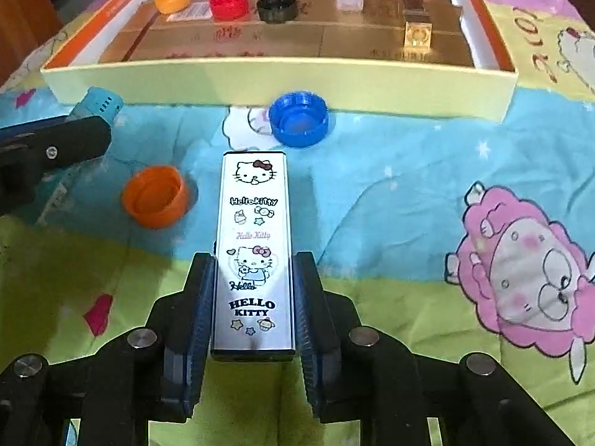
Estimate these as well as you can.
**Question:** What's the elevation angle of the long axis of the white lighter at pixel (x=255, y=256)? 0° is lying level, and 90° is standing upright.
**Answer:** 0°

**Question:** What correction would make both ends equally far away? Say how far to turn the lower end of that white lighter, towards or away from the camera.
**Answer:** Turn it 30° away from the camera

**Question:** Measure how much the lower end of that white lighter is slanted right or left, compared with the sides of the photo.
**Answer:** 1° right

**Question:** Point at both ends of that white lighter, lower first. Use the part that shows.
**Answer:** (x=256, y=360) and (x=253, y=151)

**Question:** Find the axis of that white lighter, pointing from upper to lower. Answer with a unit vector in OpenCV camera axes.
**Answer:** [0.08, 0.84, -0.53]

